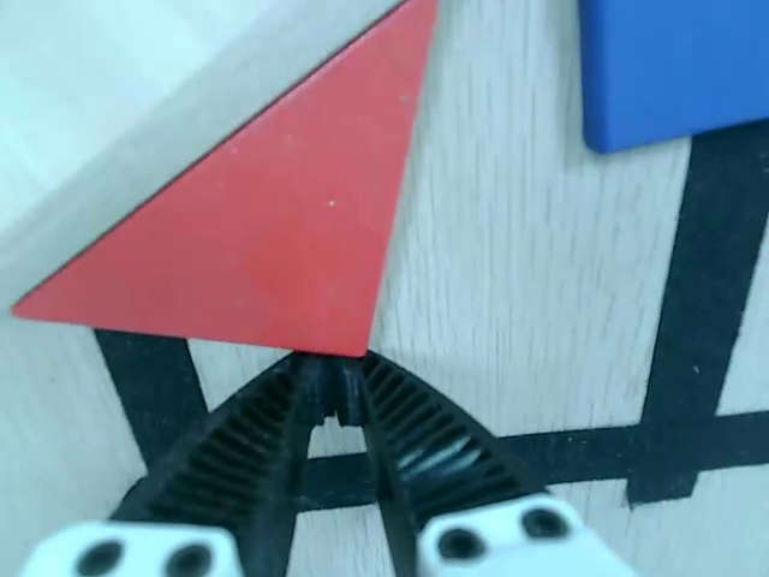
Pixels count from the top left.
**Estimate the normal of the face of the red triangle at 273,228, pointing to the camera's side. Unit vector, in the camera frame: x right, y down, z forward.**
[0.08, 0.44, -0.89]

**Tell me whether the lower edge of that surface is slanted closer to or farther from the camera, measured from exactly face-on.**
Farther from the camera

